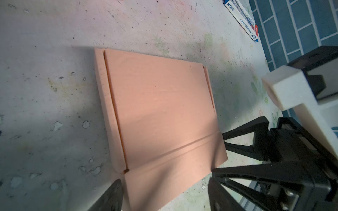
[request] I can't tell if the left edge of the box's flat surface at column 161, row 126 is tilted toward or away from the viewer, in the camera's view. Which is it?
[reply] toward
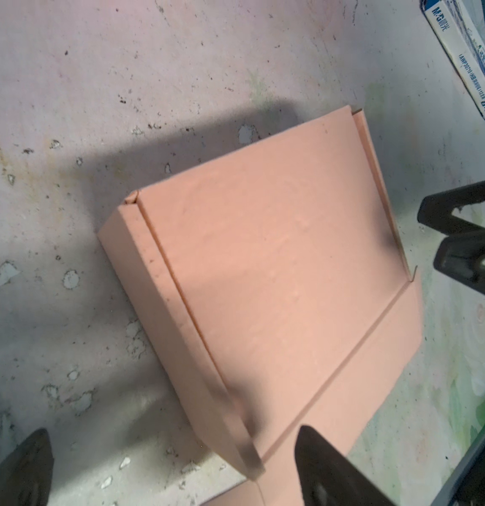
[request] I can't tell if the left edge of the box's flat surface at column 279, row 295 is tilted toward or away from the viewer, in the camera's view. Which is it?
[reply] toward
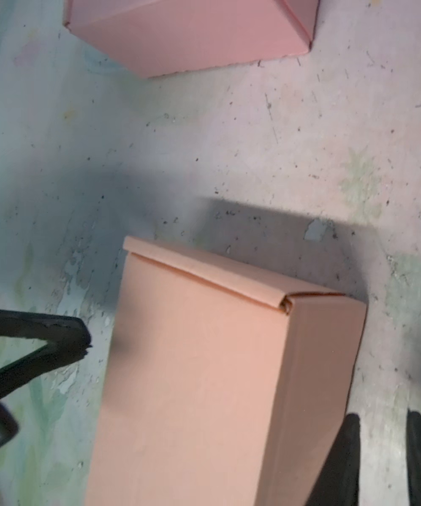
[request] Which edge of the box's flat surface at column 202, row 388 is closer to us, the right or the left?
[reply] right
